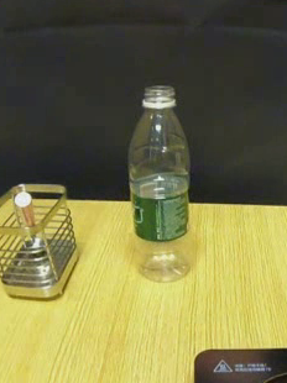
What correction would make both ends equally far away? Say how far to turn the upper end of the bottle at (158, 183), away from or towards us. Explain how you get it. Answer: Ends: upper (157, 85); lower (167, 281)
Axis, lower to upper (right, down, forward): x=-0.07, y=-0.97, z=-0.22
Result: turn it 13 degrees away from us
